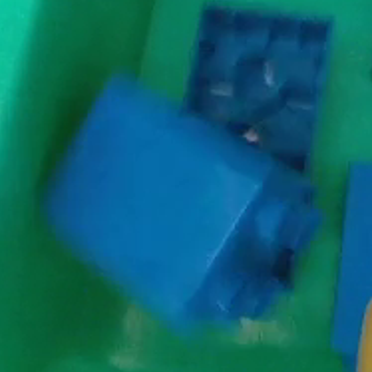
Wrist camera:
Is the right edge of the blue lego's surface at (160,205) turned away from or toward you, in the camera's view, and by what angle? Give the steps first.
Normal (right, down, forward): [-0.19, -0.11, -0.98]
Result: 13 degrees toward me

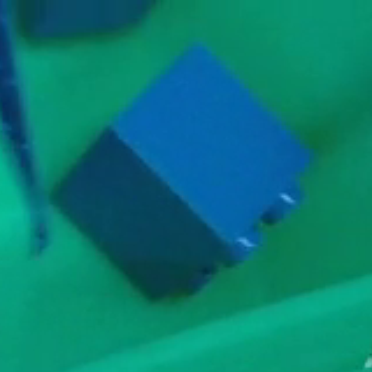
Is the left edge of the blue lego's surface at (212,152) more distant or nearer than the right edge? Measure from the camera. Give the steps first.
Normal (right, down, forward): [0.49, -0.42, -0.76]
Result: nearer

